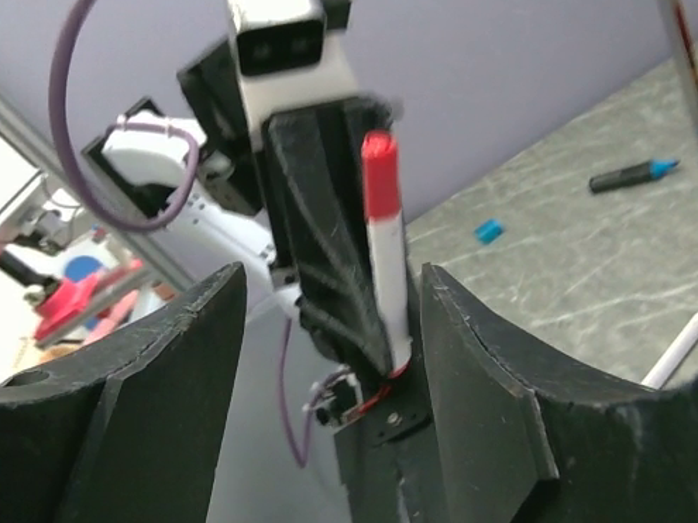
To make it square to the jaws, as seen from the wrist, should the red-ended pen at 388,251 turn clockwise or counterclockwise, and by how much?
turn it CW by 7°
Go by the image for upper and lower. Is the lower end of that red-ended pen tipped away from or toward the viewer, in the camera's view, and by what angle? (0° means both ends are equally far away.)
away by 41°
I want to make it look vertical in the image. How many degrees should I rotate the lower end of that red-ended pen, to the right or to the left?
turn it left by 6°
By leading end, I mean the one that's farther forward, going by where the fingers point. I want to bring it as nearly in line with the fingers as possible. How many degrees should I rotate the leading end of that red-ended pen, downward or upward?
turn it down by 74°
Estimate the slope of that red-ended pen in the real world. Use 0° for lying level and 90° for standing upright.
64°
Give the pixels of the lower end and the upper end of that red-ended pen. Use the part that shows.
402,375 and 374,131
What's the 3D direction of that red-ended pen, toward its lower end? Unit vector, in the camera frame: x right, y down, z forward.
x=0.13, y=0.76, z=0.64
